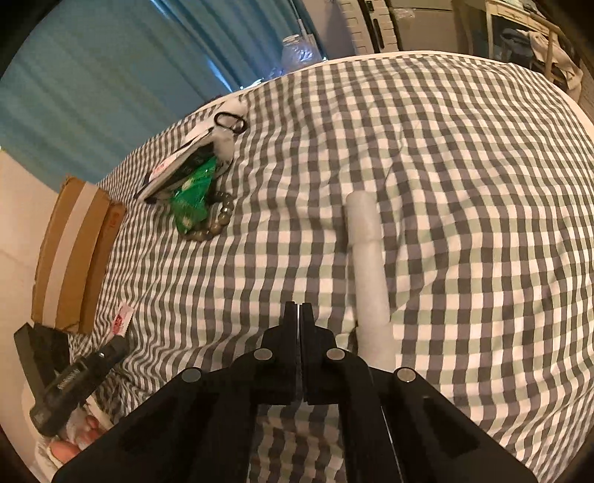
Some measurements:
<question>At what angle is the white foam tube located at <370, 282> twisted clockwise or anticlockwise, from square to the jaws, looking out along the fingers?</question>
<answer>3 degrees anticlockwise.</answer>
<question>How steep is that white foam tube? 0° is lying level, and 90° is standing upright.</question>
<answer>1 degree.</answer>
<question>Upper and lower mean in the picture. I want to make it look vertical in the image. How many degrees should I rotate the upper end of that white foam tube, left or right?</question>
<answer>Turn it 6 degrees right.</answer>
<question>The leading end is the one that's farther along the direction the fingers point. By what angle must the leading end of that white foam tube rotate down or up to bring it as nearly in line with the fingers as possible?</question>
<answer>Turn it 56 degrees down.</answer>
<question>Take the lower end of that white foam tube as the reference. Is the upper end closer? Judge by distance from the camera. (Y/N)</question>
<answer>N</answer>
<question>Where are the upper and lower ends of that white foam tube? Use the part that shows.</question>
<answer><356, 191> and <376, 373></answer>
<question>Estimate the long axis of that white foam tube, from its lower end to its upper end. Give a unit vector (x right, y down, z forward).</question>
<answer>x=-0.04, y=-0.93, z=0.36</answer>
